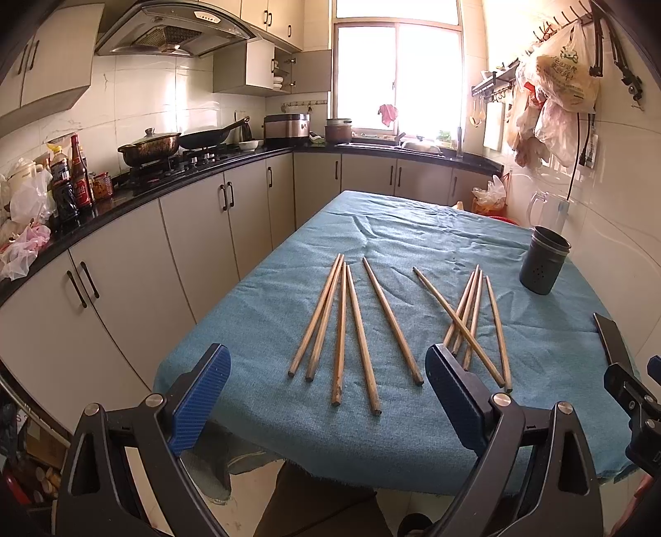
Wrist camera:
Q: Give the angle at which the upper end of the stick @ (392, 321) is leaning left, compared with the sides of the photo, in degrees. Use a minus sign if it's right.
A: 24
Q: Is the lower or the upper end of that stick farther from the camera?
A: upper
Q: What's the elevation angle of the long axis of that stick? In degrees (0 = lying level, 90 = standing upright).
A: 1 degree
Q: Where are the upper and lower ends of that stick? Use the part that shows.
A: (363, 257) and (420, 385)
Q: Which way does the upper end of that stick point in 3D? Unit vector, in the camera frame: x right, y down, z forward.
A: x=-0.12, y=-0.51, z=0.85
